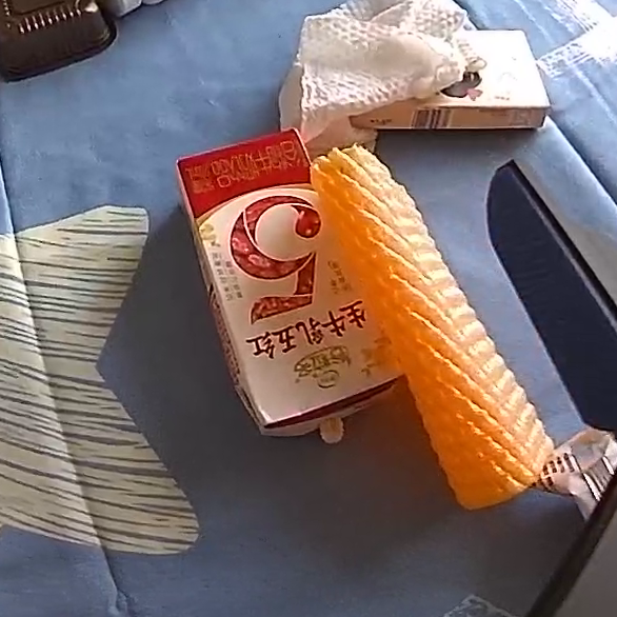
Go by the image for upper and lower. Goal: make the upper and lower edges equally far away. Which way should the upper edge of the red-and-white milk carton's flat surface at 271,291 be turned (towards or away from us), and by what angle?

turn it towards us by 19°

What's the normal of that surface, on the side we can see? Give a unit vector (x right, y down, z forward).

(0.12, -0.30, -0.95)

